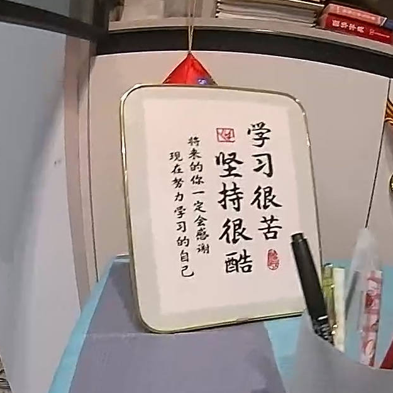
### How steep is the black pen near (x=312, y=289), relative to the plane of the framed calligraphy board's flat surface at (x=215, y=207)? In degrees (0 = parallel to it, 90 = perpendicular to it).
7 degrees.

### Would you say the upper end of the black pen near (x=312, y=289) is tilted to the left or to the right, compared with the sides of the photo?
Left.

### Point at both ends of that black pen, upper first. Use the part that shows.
(x=296, y=233) and (x=326, y=346)

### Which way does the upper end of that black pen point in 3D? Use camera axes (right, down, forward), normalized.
x=-0.28, y=-0.93, z=0.25

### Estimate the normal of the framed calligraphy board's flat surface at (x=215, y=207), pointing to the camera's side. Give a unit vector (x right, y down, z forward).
x=0.26, y=-0.21, z=-0.94

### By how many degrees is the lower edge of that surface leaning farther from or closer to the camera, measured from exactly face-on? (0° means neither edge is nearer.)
11 degrees closer.

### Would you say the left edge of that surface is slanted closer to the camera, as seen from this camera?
Yes.

